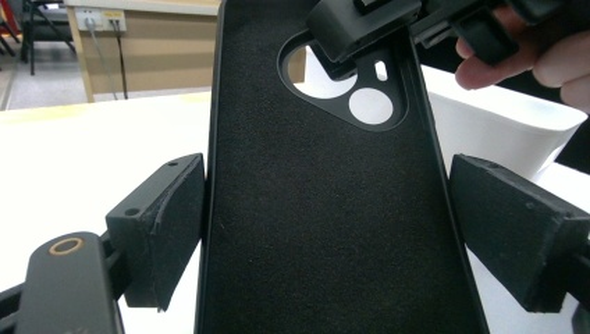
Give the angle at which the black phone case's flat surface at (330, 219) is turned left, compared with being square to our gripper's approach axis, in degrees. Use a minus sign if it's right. -1
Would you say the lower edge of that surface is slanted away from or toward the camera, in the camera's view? Toward
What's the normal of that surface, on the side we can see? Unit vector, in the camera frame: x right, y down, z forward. [0.01, -0.44, -0.90]
